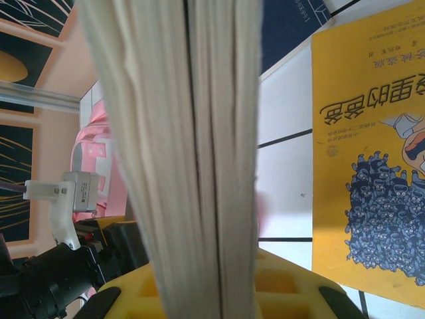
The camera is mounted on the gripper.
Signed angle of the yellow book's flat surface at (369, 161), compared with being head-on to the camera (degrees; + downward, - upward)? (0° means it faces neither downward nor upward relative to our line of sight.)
-3

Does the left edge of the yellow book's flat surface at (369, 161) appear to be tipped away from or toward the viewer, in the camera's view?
away

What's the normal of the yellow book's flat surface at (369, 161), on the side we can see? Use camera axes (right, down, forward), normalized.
(-0.71, -0.05, -0.70)

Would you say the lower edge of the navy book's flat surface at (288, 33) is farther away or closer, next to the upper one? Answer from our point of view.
closer

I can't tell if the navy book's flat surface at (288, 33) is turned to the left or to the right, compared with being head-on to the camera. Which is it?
left

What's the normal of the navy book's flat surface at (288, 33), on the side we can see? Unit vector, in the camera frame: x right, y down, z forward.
(-0.71, -0.08, -0.70)

